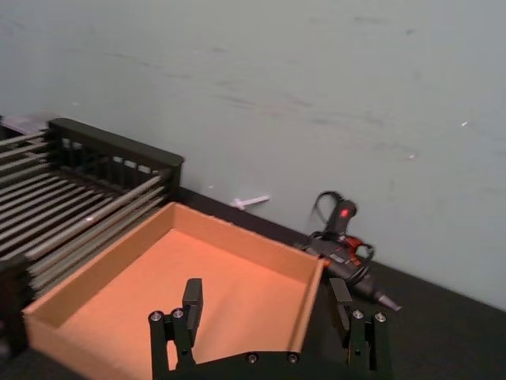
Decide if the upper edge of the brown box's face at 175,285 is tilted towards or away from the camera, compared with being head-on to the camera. Away.
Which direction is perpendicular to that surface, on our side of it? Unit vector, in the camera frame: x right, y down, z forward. (0.18, -0.87, -0.46)
